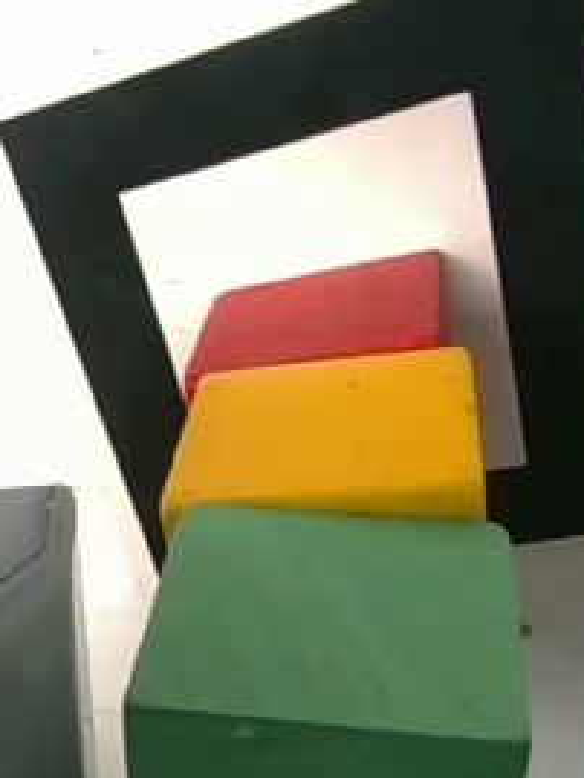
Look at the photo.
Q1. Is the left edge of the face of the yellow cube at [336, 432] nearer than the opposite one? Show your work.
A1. Normal (right, down, forward): x=-0.11, y=-0.90, z=-0.43
Result: no

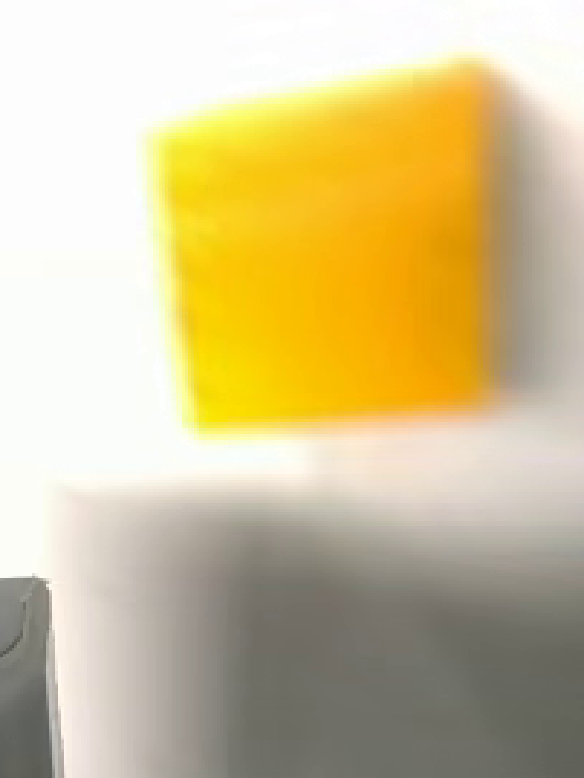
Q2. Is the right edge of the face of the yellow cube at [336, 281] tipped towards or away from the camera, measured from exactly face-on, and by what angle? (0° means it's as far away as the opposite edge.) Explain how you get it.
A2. Normal (right, down, forward): x=-0.16, y=0.25, z=-0.96
Result: 7° towards

